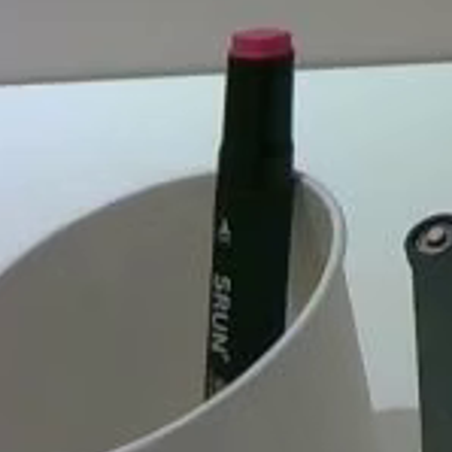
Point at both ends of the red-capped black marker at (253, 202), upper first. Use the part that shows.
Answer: (261, 29) and (243, 390)
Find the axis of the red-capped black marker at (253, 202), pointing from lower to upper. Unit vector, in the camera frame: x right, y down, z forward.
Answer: (-0.03, -0.95, -0.32)
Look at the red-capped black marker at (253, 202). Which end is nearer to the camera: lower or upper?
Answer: The upper end
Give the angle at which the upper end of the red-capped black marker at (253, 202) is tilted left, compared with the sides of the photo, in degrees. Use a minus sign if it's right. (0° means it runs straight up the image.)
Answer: -3
